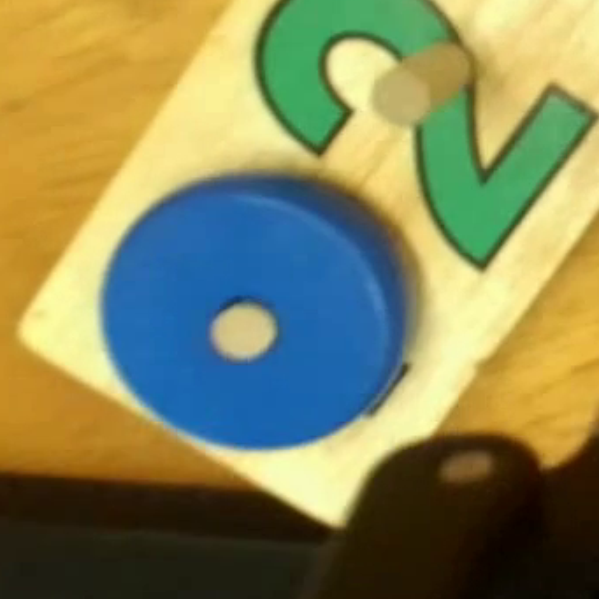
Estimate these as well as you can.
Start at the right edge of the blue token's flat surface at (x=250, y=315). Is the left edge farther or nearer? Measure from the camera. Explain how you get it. Normal (right, down, forward): (-0.35, 0.32, -0.88)
Result: farther
